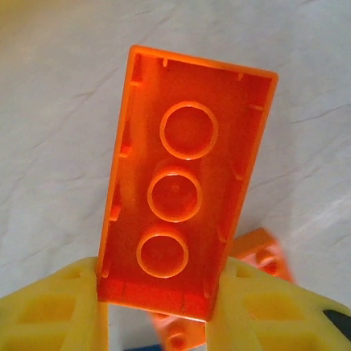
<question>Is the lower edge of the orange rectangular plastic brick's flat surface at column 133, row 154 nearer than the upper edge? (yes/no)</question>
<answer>no</answer>
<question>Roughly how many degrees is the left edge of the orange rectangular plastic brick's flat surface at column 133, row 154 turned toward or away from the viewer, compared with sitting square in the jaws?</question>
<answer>1° away from the viewer</answer>
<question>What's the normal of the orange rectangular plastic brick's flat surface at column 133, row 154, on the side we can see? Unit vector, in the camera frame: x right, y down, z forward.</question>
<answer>[0.05, 0.25, -0.97]</answer>
